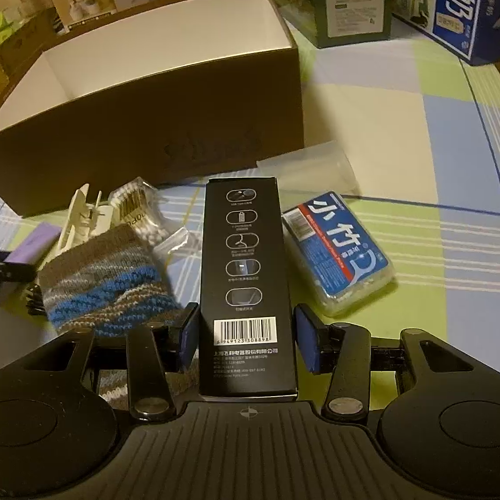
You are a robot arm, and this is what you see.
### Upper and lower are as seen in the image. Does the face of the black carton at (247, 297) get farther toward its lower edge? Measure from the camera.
No.

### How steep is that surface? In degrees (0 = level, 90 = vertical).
7 degrees.

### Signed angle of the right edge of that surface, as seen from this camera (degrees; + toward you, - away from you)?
4

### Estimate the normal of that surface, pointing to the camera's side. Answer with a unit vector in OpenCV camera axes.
[-0.06, -0.55, -0.84]

